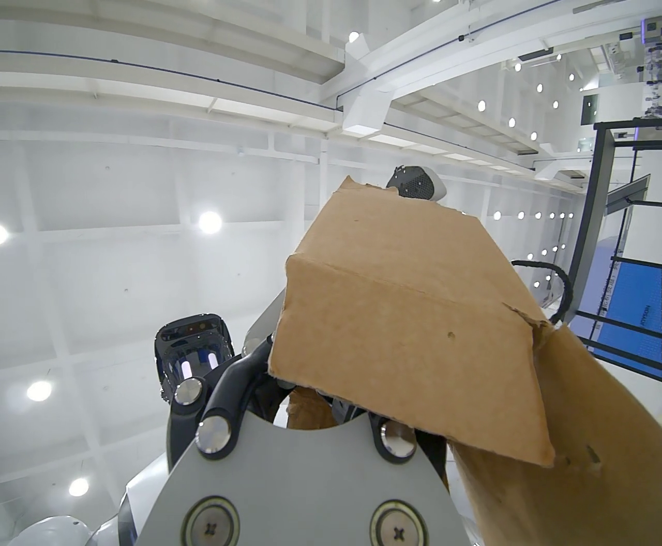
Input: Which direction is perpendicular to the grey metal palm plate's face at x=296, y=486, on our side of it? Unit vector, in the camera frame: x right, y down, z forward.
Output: (0.07, -0.66, -0.75)
